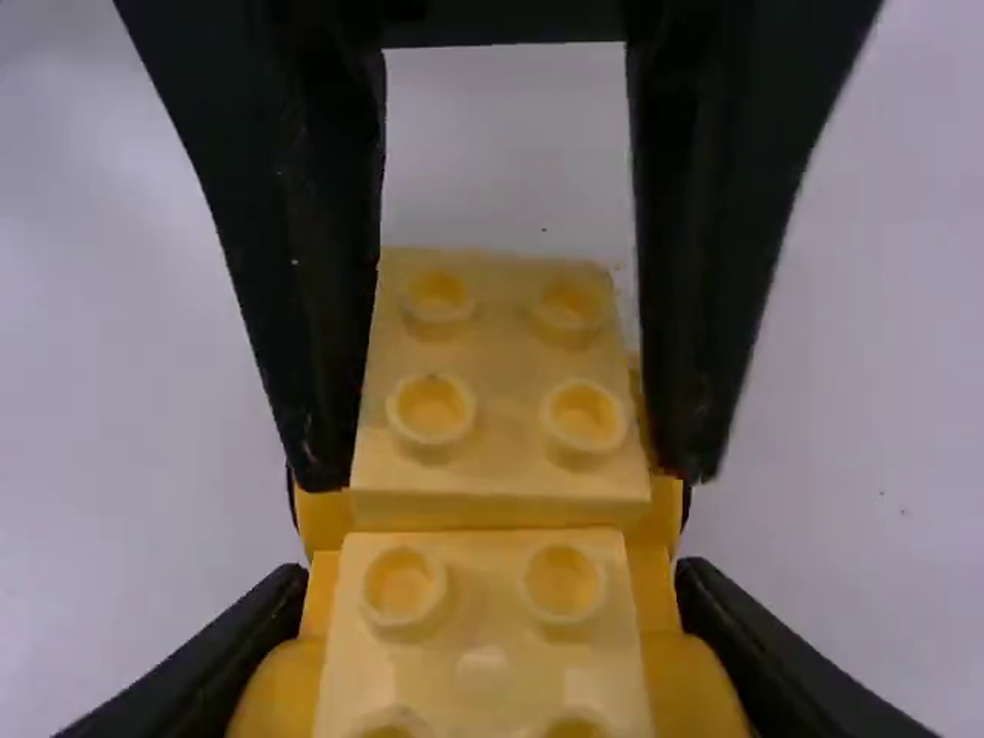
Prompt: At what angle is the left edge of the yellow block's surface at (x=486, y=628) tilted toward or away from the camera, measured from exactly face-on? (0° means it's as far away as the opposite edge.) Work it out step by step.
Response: Normal (right, down, forward): (0.00, -0.61, -0.80)
Result: 1 degree away

